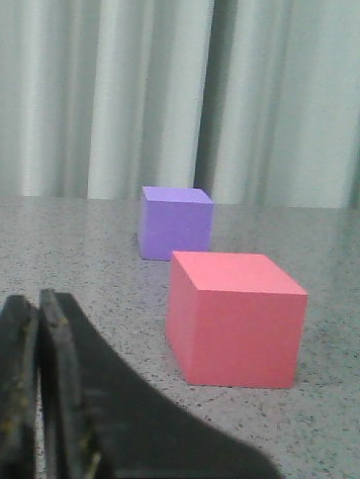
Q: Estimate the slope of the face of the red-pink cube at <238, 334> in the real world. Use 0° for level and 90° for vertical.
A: 90 degrees.
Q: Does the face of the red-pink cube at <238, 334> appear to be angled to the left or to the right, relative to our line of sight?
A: Right.
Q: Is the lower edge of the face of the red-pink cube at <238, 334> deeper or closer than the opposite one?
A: Deeper.
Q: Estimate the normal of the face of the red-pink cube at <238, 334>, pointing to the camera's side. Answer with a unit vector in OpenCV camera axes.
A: x=0.20, y=0.33, z=-0.92
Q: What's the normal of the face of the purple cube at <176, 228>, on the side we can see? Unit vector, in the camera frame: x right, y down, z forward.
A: x=0.15, y=0.34, z=-0.93
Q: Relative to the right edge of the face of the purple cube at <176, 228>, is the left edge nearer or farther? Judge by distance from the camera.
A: Nearer.
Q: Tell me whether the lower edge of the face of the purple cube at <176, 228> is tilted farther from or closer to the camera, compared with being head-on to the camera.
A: Farther.
